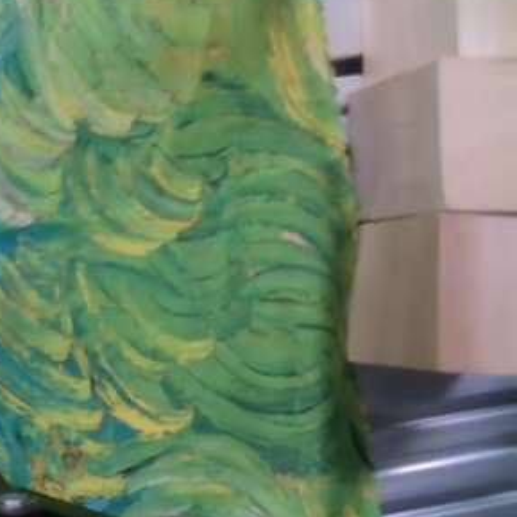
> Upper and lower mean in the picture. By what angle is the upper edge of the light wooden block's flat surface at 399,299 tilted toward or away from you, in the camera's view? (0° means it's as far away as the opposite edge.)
away from me by 4 degrees
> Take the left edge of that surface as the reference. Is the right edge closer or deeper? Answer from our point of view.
closer
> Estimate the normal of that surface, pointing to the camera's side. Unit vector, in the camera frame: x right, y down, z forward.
[-0.86, -0.06, -0.50]
